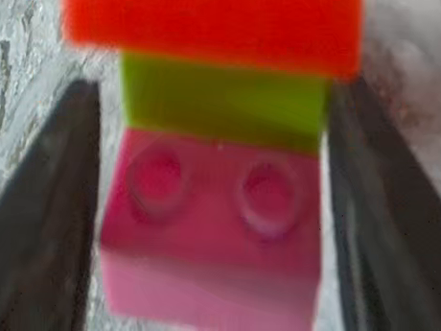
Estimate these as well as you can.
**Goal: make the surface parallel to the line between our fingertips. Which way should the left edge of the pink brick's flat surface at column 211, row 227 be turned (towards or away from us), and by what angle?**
turn it 3° towards us

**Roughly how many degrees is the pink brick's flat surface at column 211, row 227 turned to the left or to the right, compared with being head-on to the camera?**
4° to the left

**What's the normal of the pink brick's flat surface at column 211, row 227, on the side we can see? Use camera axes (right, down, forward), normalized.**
x=-0.05, y=-0.15, z=-0.99

